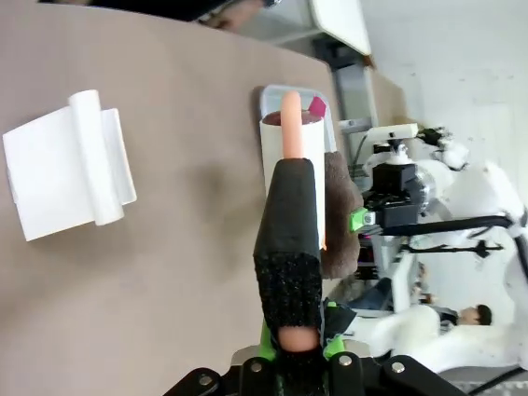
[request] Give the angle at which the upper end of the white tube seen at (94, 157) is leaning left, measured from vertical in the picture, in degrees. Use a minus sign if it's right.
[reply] 12
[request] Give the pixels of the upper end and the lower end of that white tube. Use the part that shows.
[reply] (82, 91) and (110, 222)
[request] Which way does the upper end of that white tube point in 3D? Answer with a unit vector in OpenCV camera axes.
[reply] (-0.20, -0.97, -0.15)
